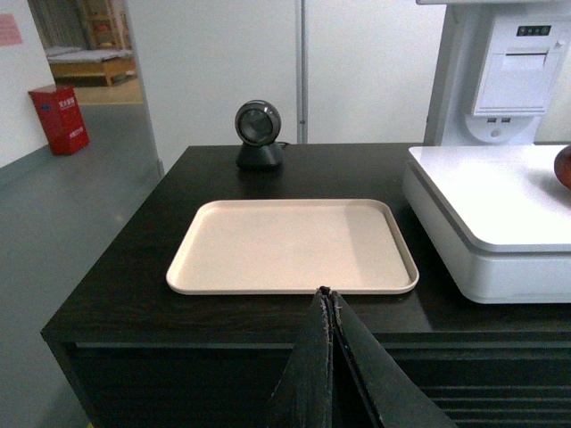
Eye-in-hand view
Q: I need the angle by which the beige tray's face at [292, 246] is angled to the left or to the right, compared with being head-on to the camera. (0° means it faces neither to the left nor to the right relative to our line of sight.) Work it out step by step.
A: Normal (right, down, forward): (-0.04, -0.87, -0.49)
Result: 3° to the left
